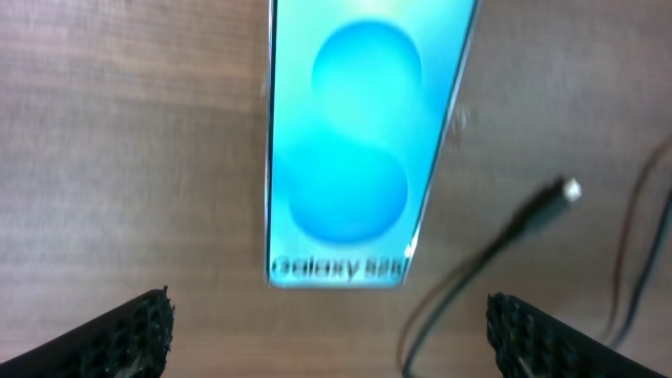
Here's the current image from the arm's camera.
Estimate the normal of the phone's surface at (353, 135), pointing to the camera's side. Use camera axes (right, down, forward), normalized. x=0.12, y=0.46, z=-0.88
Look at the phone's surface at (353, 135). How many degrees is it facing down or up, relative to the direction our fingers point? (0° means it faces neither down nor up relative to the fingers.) 2° down.
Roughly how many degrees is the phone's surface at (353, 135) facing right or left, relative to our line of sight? 10° right.
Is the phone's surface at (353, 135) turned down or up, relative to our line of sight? Down.
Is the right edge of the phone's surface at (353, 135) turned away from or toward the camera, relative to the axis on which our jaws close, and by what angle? 7° away.
